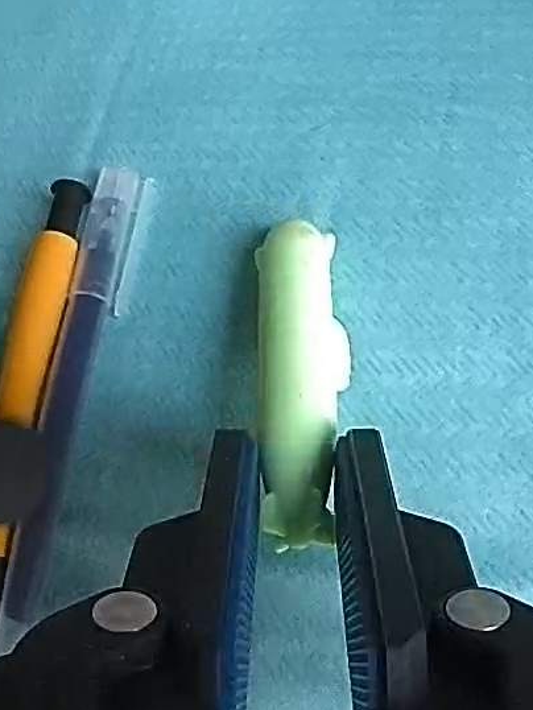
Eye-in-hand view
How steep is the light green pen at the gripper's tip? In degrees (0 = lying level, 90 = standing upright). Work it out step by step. Ends: lower (301, 548); upper (290, 219)
Axis, upper to lower (right, down, forward): x=0.01, y=0.84, z=-0.54
Up: x=-0.19, y=-0.38, z=-0.91
Result: 10°.
